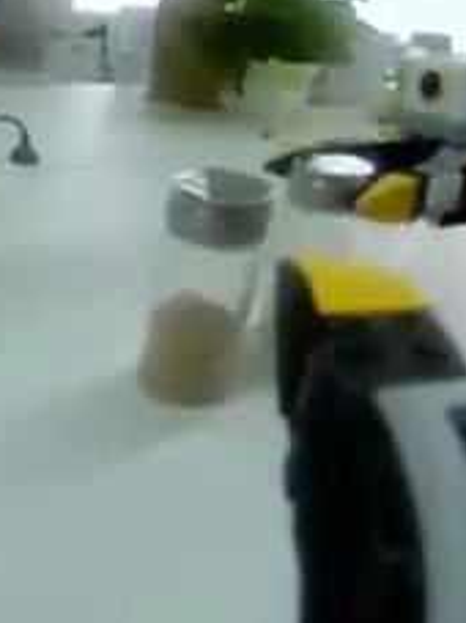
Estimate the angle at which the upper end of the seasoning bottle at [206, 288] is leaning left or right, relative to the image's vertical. 10 degrees right.
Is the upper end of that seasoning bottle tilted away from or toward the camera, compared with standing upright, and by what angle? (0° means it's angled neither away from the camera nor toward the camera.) 1 degree toward.
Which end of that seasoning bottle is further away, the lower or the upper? Lower.
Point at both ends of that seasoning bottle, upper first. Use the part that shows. [223, 170] and [182, 404]
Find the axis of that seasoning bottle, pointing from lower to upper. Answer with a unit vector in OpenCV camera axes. (0.14, -0.86, -0.49)
